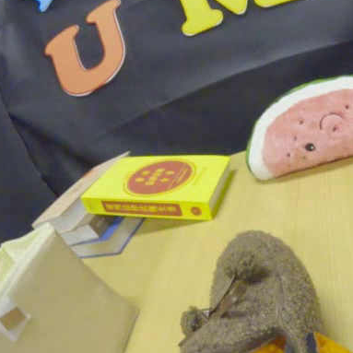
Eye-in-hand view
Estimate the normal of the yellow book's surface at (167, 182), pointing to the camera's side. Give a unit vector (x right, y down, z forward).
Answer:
(-0.20, -0.84, -0.51)
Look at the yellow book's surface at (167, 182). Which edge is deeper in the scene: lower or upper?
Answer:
Upper
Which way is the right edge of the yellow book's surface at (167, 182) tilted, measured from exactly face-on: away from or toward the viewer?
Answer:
Toward
